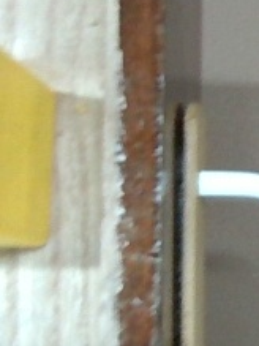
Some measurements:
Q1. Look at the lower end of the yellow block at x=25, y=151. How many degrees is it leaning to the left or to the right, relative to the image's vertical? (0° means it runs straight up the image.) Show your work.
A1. Ends: lower x=26, y=246; upper x=24, y=54
Result: to the right by 1 degree

